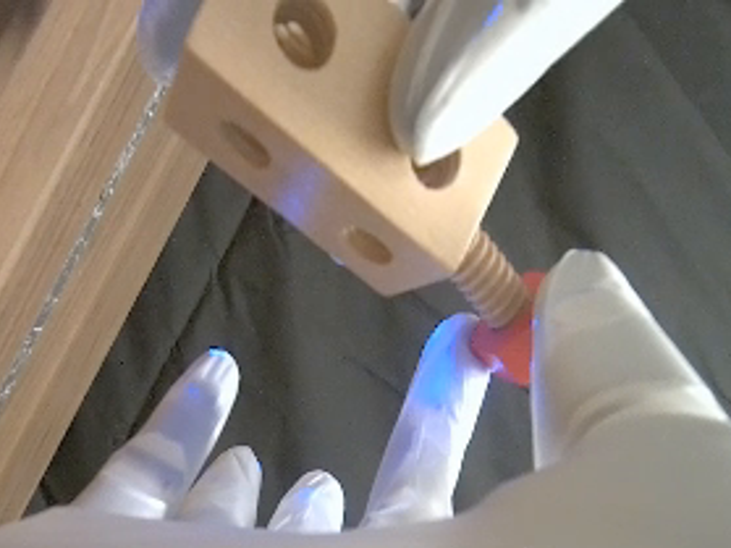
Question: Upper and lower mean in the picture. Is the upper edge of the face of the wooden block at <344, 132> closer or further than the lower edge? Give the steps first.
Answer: Normal (right, down, forward): [0.35, -0.19, -0.92]
Result: further

